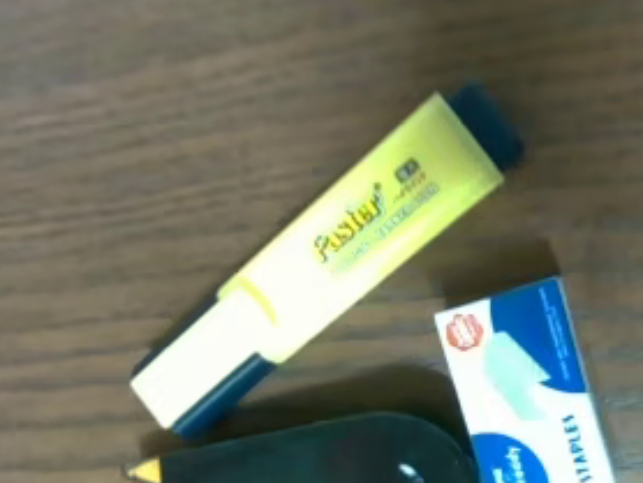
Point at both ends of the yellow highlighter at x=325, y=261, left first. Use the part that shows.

x=152, y=415 and x=497, y=109

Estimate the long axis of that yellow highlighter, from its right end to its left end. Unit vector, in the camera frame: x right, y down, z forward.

[-0.73, 0.65, 0.21]

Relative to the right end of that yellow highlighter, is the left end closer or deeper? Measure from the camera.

deeper

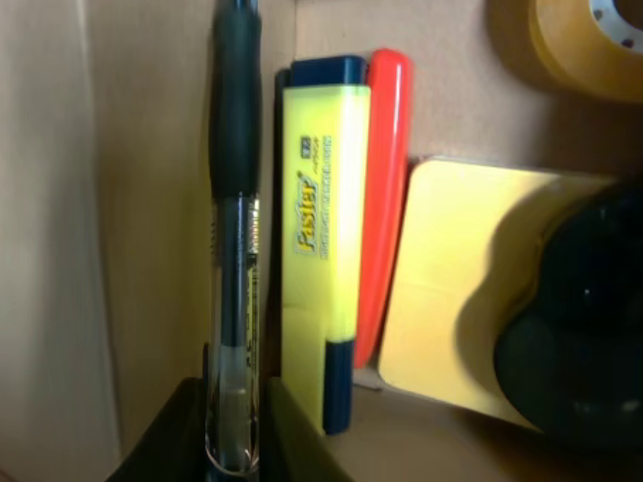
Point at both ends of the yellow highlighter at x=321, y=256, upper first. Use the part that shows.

x=326, y=85 and x=315, y=431

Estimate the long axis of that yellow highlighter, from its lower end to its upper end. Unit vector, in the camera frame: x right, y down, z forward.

[0.03, -0.97, -0.24]

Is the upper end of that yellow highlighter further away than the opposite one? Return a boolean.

false

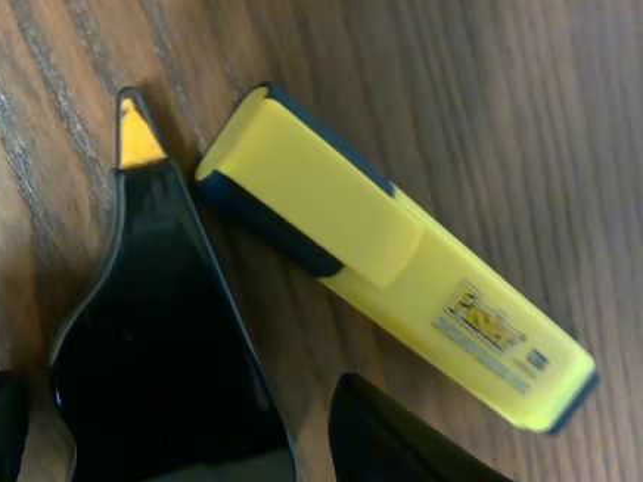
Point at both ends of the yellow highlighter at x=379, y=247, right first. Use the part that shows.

x=584, y=409 and x=223, y=125

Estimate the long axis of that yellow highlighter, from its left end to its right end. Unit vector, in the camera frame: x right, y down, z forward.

[0.66, 0.51, 0.55]

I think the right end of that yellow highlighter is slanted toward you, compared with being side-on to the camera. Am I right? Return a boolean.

false

